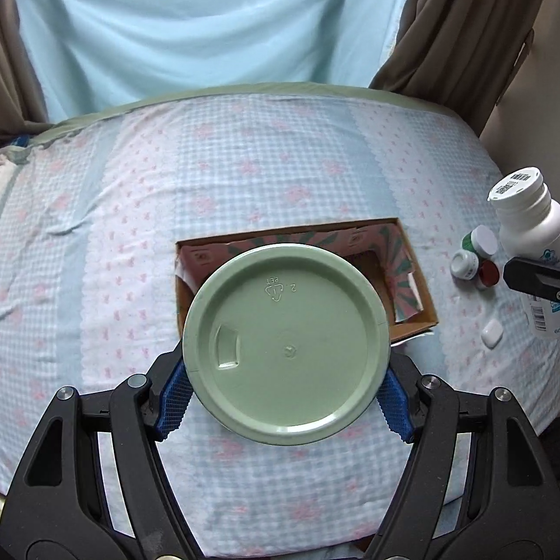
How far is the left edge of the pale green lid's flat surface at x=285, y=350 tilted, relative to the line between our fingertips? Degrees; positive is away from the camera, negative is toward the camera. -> -2
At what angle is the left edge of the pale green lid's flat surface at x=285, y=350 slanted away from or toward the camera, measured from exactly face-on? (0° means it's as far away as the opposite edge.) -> 3° toward the camera
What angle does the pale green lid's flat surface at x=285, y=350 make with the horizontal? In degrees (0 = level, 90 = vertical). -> 10°
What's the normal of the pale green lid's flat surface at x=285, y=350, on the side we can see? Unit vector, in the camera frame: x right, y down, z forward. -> x=0.04, y=-0.16, z=-0.99
